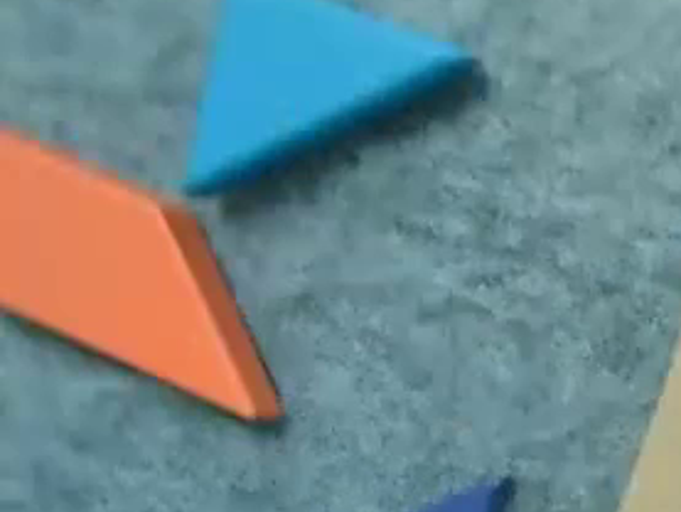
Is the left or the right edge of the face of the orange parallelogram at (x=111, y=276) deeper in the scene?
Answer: left
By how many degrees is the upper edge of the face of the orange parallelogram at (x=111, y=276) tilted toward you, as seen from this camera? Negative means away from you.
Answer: 4
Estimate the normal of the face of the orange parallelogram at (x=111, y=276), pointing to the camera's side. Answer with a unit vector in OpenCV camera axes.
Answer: x=-0.48, y=0.02, z=-0.88
